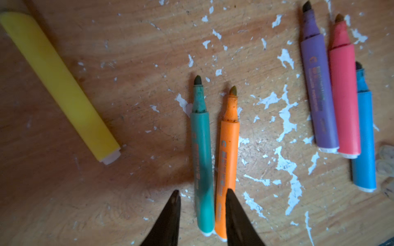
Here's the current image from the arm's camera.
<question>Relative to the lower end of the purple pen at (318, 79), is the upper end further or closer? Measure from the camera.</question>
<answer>Closer</answer>
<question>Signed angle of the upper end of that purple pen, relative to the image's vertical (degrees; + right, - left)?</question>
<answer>-8</answer>
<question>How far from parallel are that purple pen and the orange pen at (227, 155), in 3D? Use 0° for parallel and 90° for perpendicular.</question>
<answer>22 deg</answer>
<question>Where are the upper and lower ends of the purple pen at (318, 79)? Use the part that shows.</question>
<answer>(306, 1) and (328, 152)</answer>
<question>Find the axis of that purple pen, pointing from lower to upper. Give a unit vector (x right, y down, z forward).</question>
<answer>(-0.29, -0.94, -0.19)</answer>
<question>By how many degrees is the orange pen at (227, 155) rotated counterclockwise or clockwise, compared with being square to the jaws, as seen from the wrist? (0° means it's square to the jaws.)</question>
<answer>Clockwise by 5 deg</answer>
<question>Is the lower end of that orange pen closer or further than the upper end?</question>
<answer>Further</answer>
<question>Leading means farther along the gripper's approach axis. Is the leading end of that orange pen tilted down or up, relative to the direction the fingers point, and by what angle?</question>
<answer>Up by 71 deg</answer>
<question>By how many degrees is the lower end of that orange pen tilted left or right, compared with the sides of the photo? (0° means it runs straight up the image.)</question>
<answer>Left by 6 deg</answer>
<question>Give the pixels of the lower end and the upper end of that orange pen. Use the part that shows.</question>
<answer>(218, 240) and (235, 86)</answer>
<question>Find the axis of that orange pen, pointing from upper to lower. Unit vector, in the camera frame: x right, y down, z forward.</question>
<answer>(-0.08, 0.98, 0.16)</answer>
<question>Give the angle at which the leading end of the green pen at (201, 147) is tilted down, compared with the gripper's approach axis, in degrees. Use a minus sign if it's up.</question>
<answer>-71</answer>
